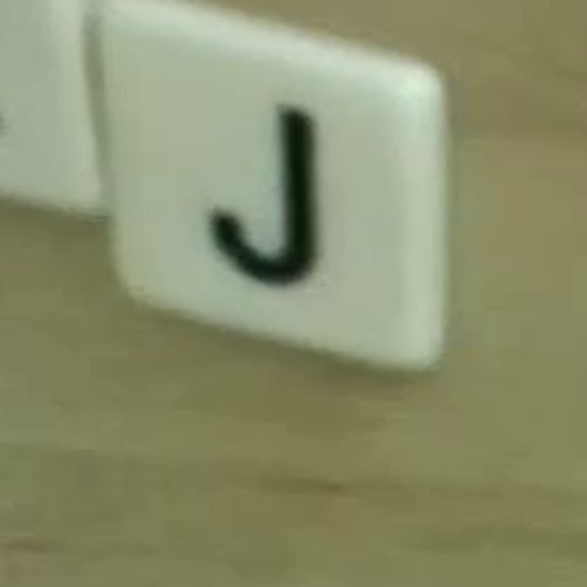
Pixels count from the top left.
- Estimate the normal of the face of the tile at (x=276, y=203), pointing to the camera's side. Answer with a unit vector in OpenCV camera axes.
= [-0.45, 0.25, -0.86]
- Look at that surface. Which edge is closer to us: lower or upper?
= upper
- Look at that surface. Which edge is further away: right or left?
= left
